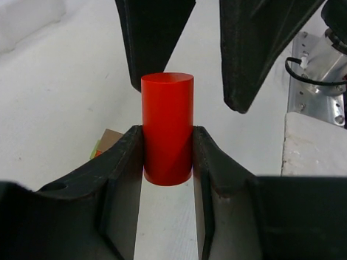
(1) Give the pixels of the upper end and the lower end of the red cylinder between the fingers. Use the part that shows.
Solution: (165, 72) and (168, 185)
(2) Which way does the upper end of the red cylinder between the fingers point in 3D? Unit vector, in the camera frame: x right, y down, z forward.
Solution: (-0.02, -0.93, -0.36)
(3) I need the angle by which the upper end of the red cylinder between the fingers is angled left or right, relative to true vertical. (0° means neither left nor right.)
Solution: 17° left
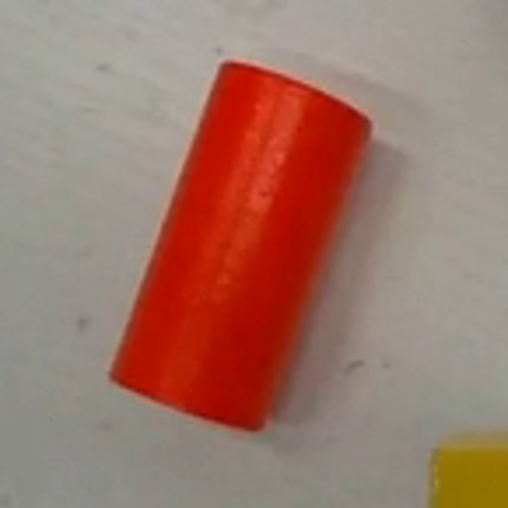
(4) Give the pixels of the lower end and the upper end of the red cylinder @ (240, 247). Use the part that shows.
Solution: (189, 413) and (293, 79)
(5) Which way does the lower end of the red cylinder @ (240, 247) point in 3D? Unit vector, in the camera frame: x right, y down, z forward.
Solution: (-0.31, 0.95, 0.10)
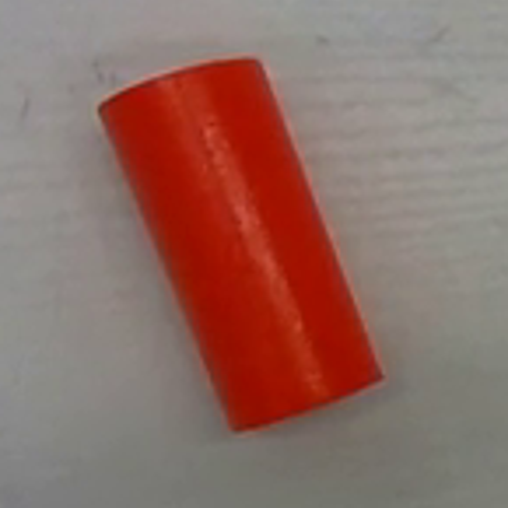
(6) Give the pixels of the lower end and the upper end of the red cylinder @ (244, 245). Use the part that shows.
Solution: (315, 406) and (168, 73)
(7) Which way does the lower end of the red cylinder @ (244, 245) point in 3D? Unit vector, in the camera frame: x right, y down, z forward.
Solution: (0.37, 0.93, -0.03)
